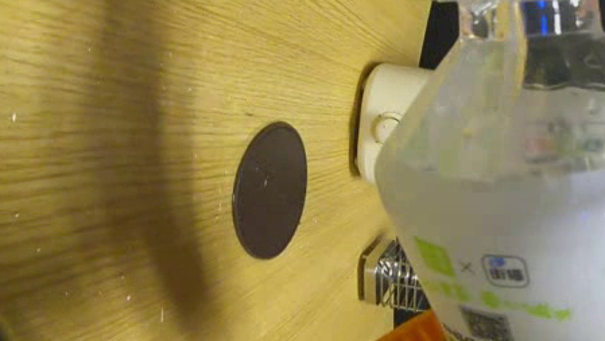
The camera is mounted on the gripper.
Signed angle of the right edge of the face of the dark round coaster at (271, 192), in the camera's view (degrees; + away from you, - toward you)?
57
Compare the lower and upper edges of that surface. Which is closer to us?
the upper edge
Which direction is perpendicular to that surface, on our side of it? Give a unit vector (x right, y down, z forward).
(0.86, 0.18, -0.48)
